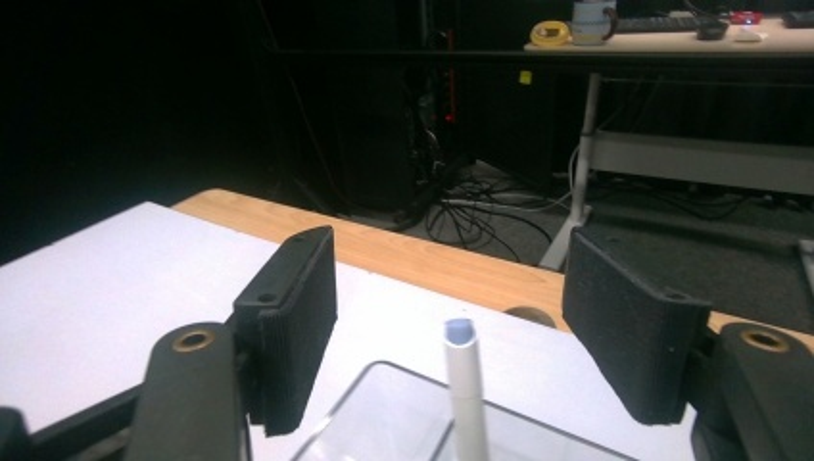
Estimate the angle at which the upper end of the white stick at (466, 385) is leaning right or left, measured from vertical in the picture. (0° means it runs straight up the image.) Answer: Left by 7 degrees.
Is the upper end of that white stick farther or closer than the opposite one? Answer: Closer.
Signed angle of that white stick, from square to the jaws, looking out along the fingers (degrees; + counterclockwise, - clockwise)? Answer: 8
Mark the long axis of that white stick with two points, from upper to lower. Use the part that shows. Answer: (458, 318) and (475, 460)
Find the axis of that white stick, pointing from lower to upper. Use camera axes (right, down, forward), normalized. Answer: x=-0.13, y=-0.99, z=-0.09
